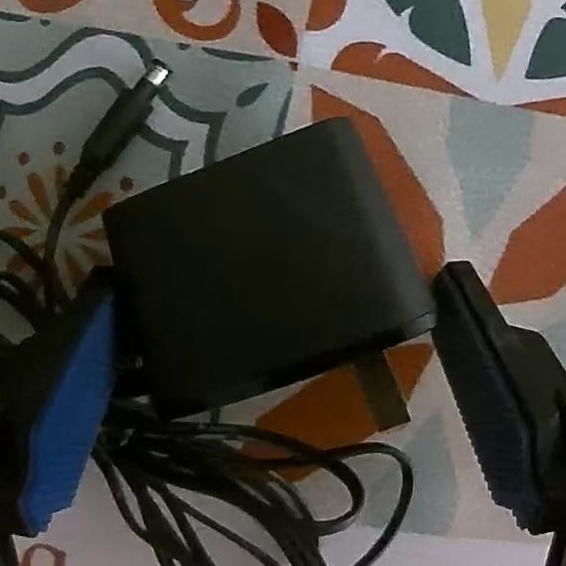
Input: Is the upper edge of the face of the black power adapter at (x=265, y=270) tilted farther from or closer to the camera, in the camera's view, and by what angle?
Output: Farther from the camera by 4°
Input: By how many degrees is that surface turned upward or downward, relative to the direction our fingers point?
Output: Upward by 33°
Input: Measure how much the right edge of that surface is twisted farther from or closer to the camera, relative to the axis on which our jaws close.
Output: Closer to the camera by 9°
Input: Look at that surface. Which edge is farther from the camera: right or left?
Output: The left edge
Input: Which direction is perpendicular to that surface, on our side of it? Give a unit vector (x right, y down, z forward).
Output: [-0.14, -0.05, -0.99]
